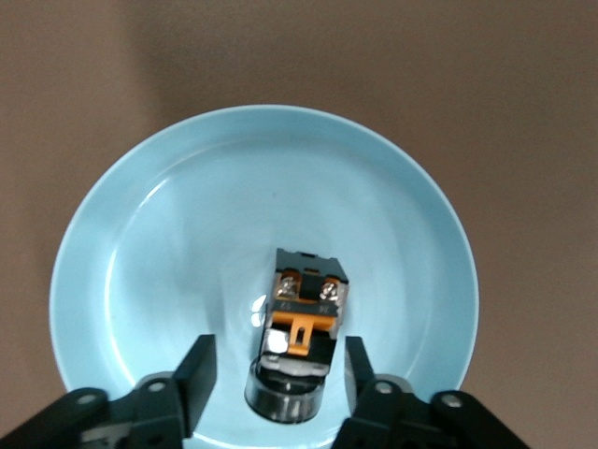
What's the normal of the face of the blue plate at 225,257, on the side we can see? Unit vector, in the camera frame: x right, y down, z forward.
[0.07, 0.16, -0.98]
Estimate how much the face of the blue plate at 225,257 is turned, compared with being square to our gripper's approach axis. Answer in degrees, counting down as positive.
5
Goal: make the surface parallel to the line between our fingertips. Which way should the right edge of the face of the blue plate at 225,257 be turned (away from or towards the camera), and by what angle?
turn it 5 deg towards the camera
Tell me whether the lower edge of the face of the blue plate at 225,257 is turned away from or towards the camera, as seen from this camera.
away
